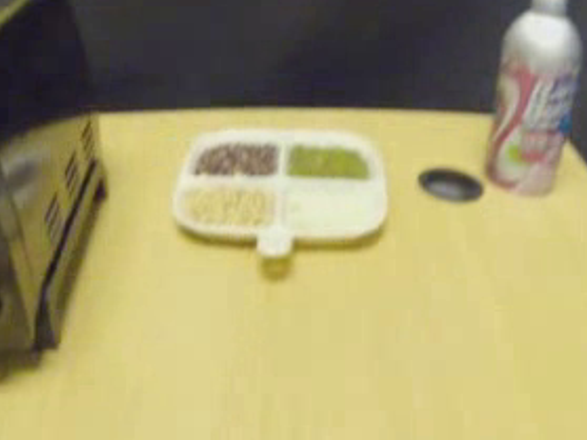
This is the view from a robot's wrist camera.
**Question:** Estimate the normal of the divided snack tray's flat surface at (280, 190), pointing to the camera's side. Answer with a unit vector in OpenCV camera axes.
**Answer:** (0.02, -0.81, -0.58)

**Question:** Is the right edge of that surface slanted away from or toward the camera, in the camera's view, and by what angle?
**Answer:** 0 degrees

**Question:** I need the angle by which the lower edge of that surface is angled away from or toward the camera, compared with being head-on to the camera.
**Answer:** toward the camera by 57 degrees

